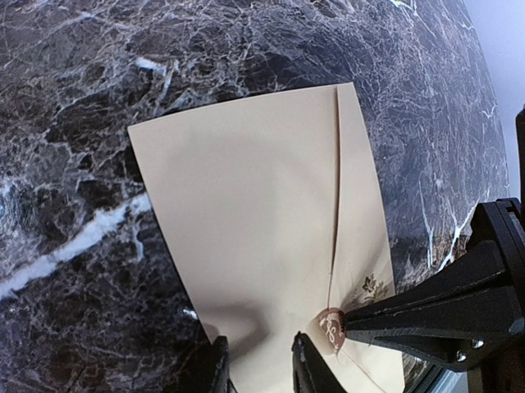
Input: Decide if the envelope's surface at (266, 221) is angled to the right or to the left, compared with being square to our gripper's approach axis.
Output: right
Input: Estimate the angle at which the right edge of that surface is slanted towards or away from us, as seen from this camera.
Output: away by 33°
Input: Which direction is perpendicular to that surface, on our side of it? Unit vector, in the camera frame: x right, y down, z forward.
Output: (0.53, -0.03, -0.85)
